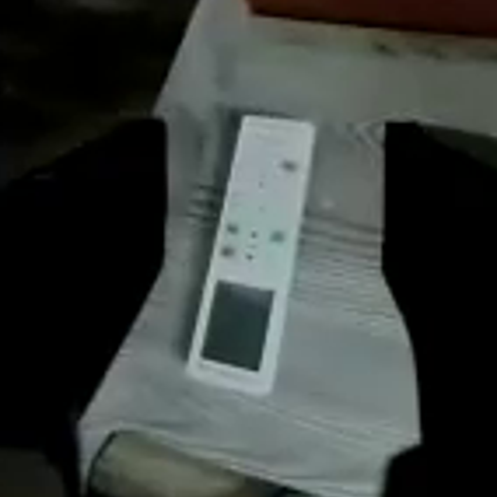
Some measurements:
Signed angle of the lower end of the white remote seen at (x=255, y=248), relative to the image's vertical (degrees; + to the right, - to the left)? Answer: -12
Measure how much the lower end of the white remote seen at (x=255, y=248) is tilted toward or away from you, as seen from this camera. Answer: Toward by 1°
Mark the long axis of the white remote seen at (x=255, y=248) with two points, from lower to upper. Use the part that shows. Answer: (x=225, y=389) and (x=282, y=116)
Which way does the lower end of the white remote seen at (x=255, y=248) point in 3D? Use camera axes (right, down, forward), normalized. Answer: [-0.21, 0.98, -0.01]
